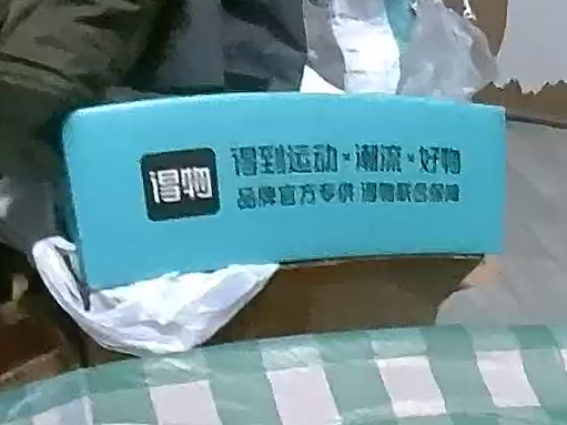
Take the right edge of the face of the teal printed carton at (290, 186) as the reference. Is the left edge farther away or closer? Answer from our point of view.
Closer.
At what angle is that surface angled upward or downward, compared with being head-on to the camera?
Down by 10 degrees.
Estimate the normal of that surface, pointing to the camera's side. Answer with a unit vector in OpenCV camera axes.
[0.35, 0.19, -0.92]
